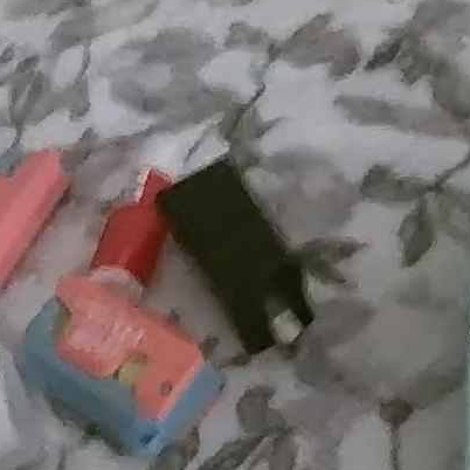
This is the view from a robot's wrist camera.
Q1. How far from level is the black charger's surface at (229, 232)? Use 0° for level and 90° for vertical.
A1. 7 degrees

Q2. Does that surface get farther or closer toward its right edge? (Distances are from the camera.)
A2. closer

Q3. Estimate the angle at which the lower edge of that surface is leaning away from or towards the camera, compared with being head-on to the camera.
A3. 35 degrees towards the camera

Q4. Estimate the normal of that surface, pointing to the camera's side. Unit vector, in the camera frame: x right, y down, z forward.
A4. (-0.19, -0.56, -0.81)

